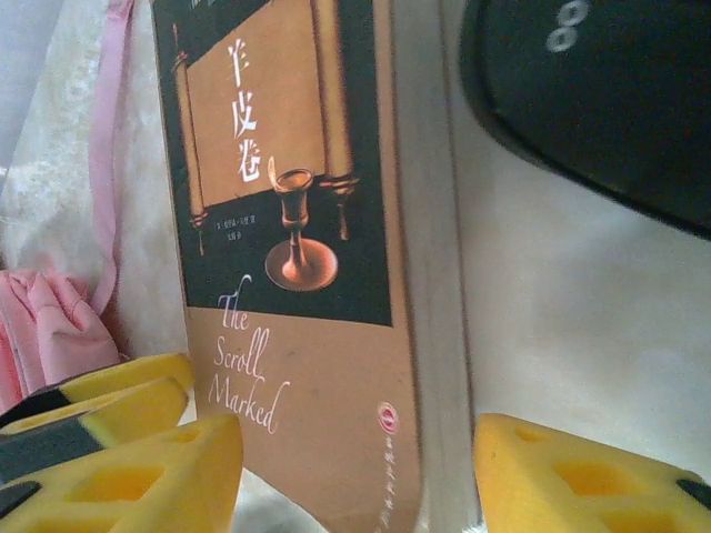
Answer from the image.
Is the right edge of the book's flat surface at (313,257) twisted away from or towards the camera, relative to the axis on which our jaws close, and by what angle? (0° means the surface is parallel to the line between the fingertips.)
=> towards the camera by 46 degrees
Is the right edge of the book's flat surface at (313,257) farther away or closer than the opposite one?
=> closer
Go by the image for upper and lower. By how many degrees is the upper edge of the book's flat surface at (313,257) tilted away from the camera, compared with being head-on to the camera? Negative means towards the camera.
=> -6
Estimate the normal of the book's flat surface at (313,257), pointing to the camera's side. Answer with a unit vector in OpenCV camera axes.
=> (-0.72, 0.08, -0.69)
